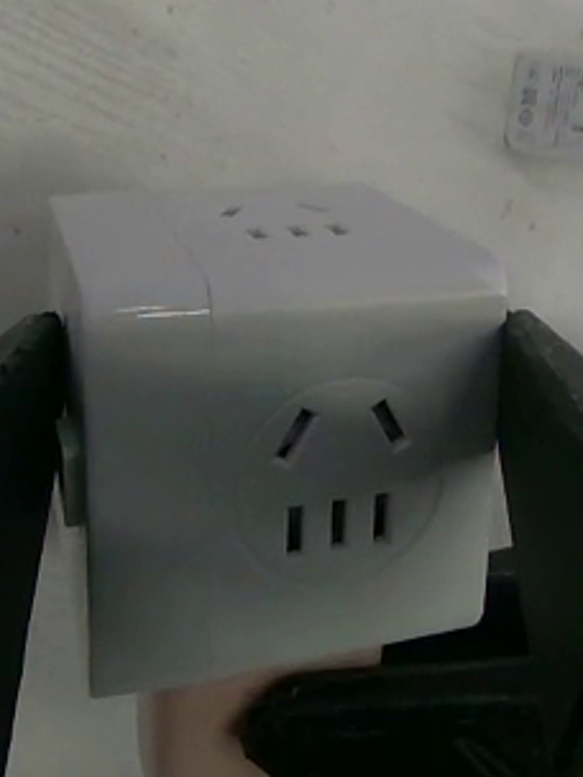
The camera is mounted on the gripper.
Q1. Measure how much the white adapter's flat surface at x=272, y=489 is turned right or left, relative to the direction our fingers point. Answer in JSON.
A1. {"direction": "right", "degrees": 22}

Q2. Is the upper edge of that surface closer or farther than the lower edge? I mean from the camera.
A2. closer

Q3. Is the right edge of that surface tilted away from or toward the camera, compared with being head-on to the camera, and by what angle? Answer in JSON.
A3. {"direction": "away", "degrees": 18}

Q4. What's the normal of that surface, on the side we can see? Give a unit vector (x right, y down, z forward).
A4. x=0.28, y=0.40, z=-0.87

